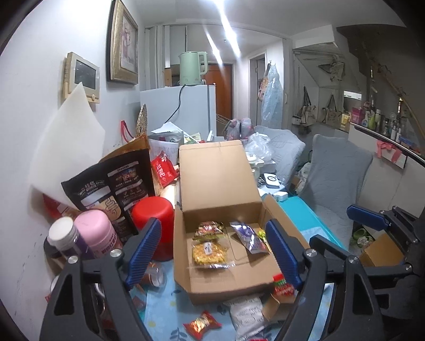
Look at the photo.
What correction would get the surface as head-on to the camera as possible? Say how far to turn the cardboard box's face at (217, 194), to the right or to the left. Turn it to the left by 6 degrees.
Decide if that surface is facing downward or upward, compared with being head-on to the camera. Upward.
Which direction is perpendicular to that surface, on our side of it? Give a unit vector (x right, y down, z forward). x=0.06, y=-0.60, z=-0.80
